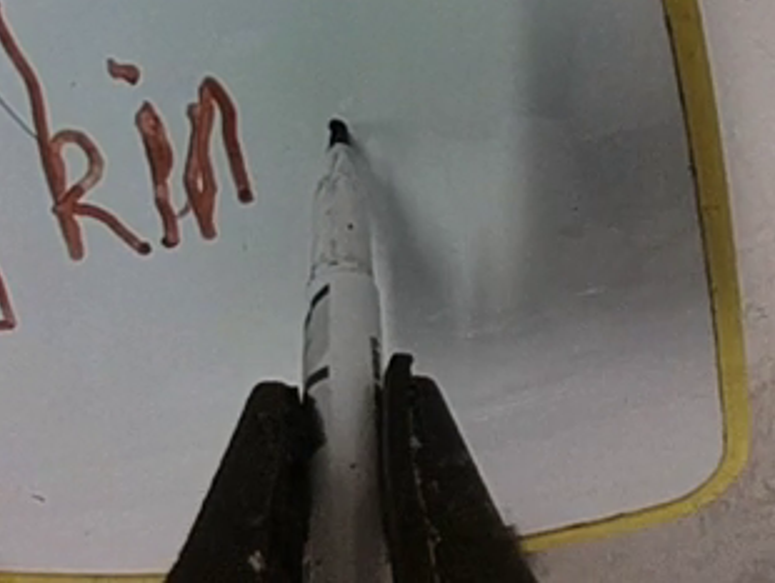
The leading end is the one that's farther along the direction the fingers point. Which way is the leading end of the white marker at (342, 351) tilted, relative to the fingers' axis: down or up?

down

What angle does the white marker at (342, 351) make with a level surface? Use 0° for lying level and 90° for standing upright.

33°

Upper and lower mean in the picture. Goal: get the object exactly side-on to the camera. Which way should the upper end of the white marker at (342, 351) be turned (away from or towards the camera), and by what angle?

turn it 55° towards the camera

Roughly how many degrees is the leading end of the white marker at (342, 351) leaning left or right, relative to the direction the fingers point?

0°

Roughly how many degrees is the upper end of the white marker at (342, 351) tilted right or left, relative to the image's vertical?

1° left

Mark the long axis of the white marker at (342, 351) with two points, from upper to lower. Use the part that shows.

(338, 121) and (345, 582)

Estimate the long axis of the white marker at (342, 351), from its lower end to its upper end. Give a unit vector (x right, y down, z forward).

[-0.06, -0.58, 0.81]

